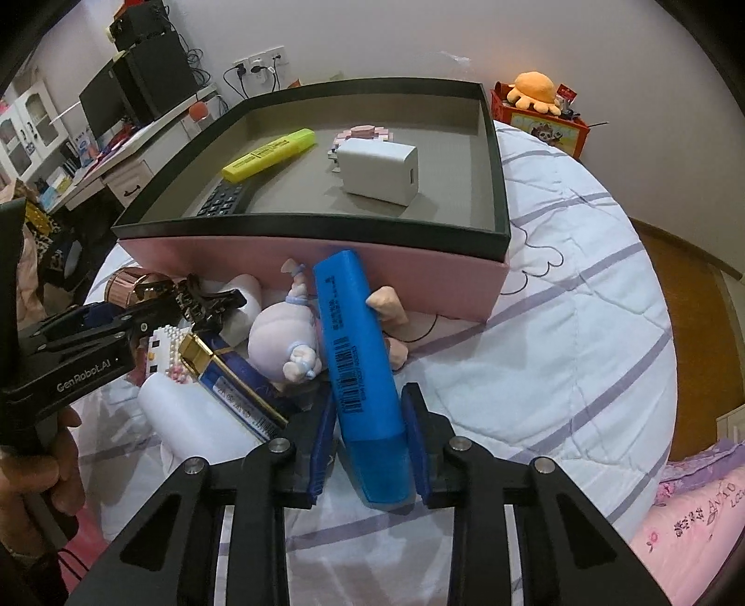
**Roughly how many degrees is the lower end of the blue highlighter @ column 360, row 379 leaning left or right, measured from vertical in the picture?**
12° right.

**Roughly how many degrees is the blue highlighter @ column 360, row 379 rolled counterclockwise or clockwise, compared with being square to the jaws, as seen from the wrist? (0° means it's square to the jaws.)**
14° counterclockwise.

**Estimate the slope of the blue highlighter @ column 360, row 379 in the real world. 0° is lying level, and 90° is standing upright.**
13°.

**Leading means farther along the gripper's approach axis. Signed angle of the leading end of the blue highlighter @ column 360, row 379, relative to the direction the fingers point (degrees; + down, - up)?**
-58

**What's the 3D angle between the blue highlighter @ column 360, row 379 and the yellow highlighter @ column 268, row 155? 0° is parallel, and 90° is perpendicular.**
50°.

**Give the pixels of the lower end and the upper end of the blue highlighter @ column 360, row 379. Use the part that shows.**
column 389, row 504 and column 334, row 252

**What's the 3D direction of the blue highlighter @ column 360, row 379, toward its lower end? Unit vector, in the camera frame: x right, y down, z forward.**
x=0.22, y=0.92, z=-0.33

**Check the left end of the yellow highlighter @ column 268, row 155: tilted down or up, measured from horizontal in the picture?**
Down.

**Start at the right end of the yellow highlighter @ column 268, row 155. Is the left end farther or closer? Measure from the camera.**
Closer.

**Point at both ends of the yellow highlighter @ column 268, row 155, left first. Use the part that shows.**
column 224, row 180 and column 314, row 133

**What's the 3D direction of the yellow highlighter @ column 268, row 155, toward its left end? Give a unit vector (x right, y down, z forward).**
x=-0.57, y=0.65, z=-0.50

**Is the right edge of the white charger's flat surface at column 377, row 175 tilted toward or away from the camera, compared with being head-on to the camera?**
Toward the camera.

